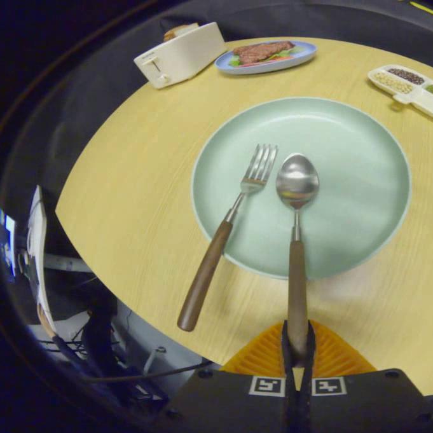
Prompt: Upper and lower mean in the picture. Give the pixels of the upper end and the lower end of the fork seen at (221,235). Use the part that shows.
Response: (276,145) and (184,330)

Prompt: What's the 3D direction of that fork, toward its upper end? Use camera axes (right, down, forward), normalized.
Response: x=0.41, y=-0.78, z=0.47

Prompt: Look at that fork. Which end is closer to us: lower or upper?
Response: Lower.

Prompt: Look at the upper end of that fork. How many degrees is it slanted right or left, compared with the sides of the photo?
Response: Right by 26°.

